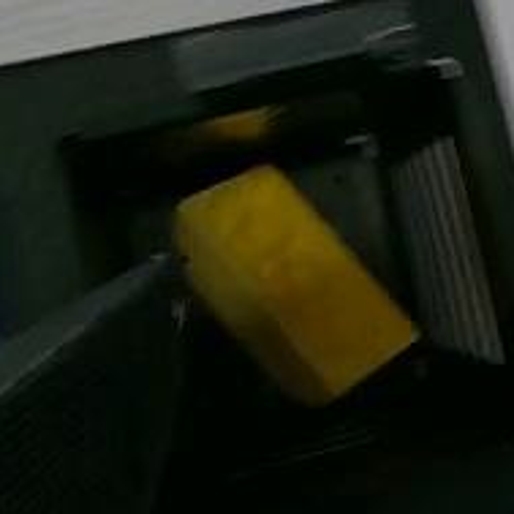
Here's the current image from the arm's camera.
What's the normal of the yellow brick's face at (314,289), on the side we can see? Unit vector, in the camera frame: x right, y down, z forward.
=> [-0.27, -0.66, -0.70]
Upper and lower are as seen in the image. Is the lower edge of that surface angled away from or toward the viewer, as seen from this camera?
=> Toward.
